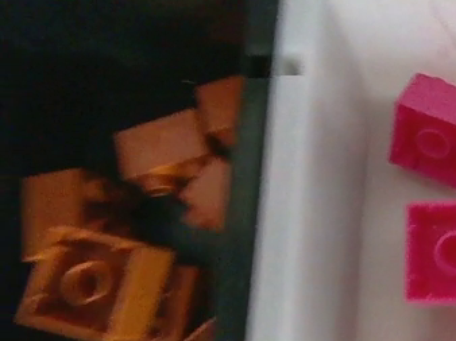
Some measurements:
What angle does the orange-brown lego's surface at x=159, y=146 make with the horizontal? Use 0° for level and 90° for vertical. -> 0 deg.
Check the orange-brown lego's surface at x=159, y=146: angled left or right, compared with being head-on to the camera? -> Left.
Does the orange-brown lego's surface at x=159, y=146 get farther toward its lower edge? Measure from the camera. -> No.
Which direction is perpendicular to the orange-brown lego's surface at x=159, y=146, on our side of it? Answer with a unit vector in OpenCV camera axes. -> x=-0.41, y=-0.28, z=-0.87
